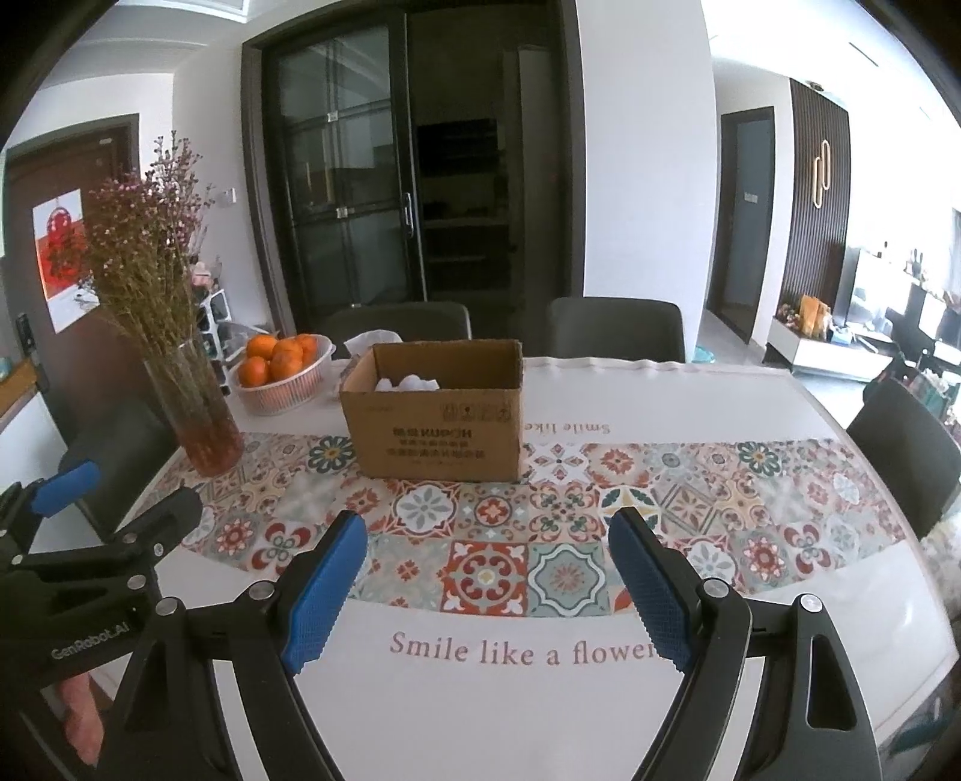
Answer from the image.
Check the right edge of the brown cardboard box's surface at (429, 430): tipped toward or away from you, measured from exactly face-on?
toward me
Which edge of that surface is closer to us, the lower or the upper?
the upper edge
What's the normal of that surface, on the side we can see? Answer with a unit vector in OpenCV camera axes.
[-0.09, 0.53, -0.84]
